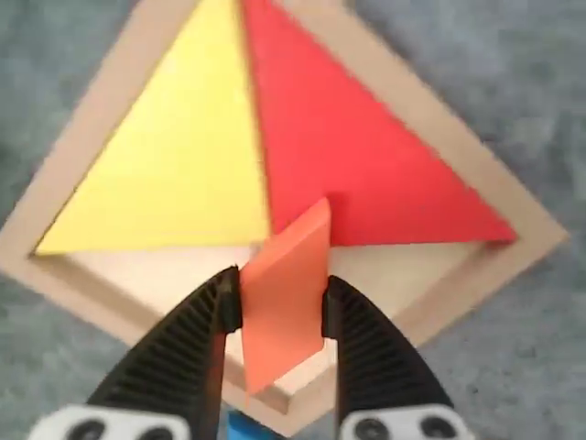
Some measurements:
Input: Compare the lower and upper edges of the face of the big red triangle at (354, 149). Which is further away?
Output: lower
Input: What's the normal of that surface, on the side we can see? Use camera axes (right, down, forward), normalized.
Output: [-0.01, 0.44, -0.90]
